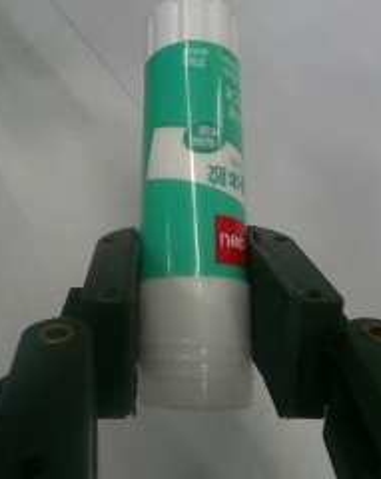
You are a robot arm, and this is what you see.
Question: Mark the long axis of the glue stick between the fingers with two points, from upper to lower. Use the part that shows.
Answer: x=196, y=0 and x=187, y=408

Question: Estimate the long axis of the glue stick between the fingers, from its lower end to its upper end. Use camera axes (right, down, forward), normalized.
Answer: [0.02, -0.98, 0.18]

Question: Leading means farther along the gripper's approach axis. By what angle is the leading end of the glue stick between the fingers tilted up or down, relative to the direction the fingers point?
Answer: 62° up

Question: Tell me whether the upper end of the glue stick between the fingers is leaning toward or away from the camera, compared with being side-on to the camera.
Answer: Away from the camera

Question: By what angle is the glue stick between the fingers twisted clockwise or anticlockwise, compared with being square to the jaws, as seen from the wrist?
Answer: 2° clockwise

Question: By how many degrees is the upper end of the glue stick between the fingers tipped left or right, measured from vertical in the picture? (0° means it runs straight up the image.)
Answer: 1° right

